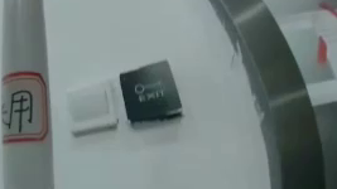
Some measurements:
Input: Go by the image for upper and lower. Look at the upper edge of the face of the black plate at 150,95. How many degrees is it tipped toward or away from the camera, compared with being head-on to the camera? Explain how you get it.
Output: Normal (right, down, forward): [-0.01, -0.35, -0.94]
Result: 21 degrees away
